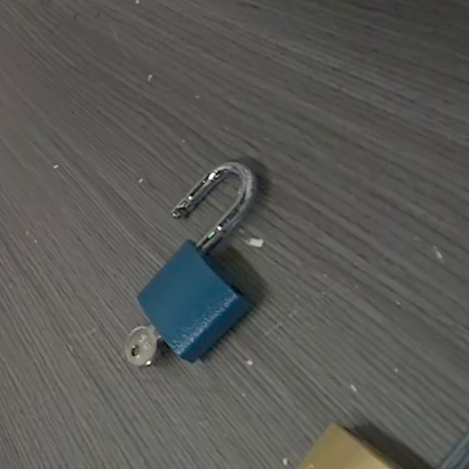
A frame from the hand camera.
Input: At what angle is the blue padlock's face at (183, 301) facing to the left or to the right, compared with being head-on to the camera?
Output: 38° to the left
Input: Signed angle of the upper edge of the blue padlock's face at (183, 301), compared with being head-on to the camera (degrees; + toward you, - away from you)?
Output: -19
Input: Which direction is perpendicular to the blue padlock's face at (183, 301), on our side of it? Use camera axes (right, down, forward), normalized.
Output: x=-0.56, y=-0.31, z=-0.77
